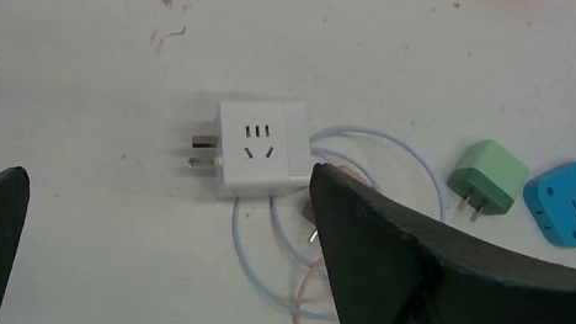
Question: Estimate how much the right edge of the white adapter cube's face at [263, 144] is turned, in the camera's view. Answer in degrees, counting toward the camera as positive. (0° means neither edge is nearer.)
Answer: -11

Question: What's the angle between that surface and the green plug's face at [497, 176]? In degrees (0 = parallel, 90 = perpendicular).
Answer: 7°

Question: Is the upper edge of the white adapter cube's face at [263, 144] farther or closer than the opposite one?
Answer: farther

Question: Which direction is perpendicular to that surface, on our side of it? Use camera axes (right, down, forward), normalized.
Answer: (0.23, -0.18, -0.96)

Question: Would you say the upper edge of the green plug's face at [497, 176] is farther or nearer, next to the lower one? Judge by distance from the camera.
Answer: farther

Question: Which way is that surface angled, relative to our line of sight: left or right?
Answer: right

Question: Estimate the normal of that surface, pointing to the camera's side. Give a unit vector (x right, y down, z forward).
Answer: (0.35, -0.18, -0.92)

